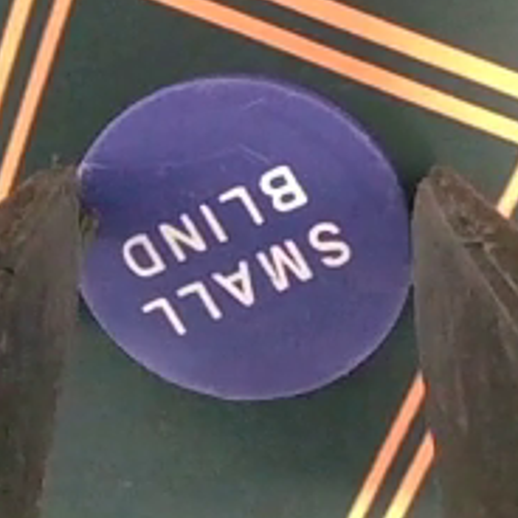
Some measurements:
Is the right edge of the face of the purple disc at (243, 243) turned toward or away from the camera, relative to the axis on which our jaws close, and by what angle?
5° toward

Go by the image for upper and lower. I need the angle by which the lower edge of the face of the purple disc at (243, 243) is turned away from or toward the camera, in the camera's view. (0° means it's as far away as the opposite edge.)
25° away

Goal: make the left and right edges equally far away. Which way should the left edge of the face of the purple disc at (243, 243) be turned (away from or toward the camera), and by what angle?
turn it 6° toward the camera

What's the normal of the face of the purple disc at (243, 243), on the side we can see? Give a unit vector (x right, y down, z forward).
x=-0.09, y=0.44, z=-0.90

